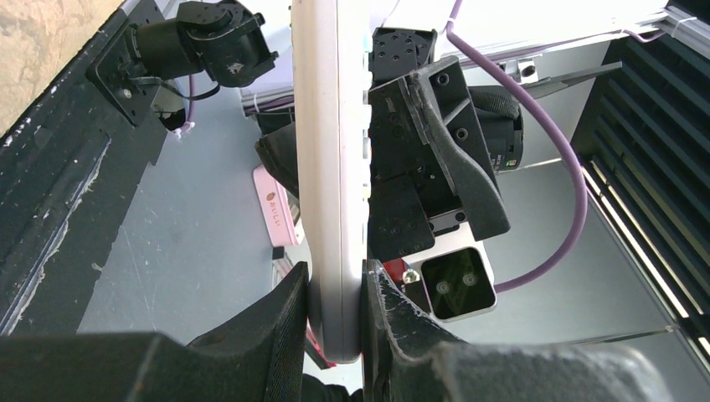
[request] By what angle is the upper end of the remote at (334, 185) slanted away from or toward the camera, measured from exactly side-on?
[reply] 20 degrees toward
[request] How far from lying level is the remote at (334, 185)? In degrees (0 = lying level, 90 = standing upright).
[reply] 12 degrees
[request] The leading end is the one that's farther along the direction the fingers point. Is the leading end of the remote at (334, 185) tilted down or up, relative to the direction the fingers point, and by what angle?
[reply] 61 degrees up
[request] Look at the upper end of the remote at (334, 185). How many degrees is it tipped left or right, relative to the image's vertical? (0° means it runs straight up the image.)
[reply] 1 degree left
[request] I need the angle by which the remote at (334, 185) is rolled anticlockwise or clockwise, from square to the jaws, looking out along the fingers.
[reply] 0 degrees
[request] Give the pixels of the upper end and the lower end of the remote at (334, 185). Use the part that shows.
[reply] (332, 0) and (337, 363)
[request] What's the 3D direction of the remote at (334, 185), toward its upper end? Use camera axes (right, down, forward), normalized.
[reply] x=0.00, y=-0.95, z=-0.31
